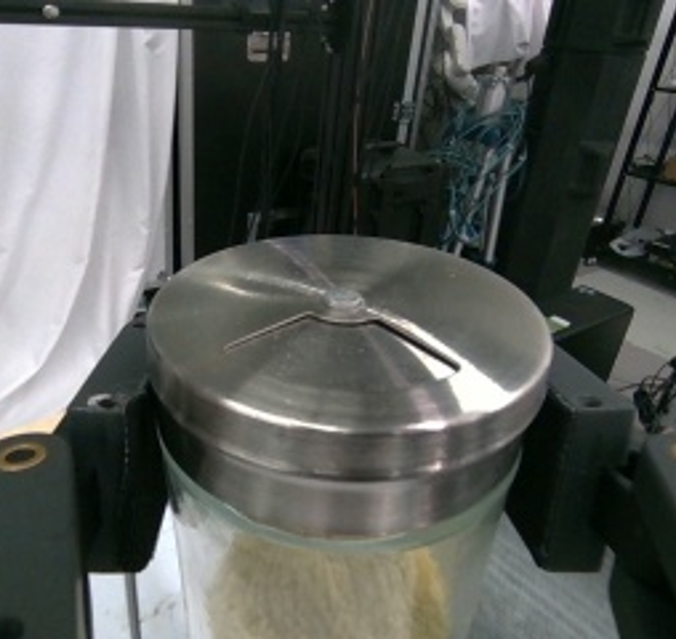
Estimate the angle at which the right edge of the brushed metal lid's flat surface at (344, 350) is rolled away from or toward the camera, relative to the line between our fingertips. 0 degrees
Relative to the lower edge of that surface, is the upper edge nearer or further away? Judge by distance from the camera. further away
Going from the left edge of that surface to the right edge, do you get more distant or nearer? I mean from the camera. more distant
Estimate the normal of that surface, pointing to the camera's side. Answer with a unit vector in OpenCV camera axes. x=0.08, y=-0.84, z=-0.53
